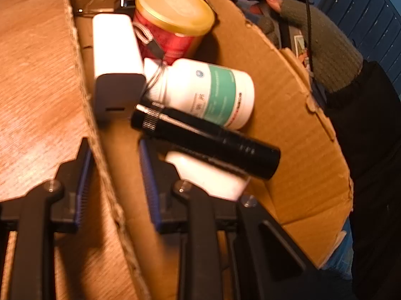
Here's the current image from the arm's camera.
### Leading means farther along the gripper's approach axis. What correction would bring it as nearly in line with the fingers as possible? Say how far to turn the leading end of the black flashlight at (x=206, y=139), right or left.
turn it right by 63°

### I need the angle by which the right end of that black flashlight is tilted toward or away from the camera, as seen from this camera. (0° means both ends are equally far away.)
away from the camera by 7°

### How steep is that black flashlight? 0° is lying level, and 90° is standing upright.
12°

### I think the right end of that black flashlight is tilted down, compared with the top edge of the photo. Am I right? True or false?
true

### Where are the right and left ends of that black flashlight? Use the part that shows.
(x=278, y=166) and (x=133, y=110)

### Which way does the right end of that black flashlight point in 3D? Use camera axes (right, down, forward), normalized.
(0.92, 0.37, 0.10)

